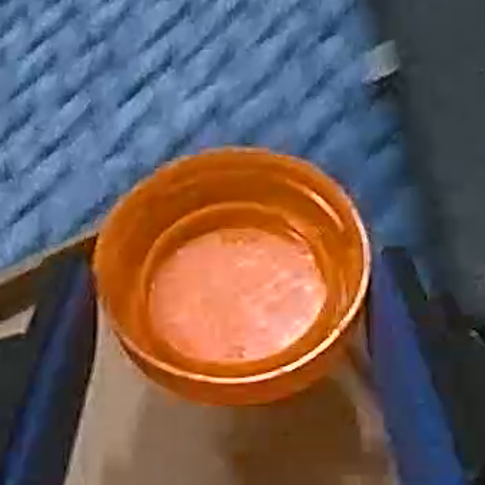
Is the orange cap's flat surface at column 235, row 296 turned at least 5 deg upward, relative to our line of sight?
yes
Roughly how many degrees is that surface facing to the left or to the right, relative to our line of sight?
1 deg right
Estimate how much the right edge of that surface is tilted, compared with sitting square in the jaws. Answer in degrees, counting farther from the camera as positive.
0
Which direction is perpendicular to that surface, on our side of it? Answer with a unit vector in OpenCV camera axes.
(0.02, -0.37, -0.93)
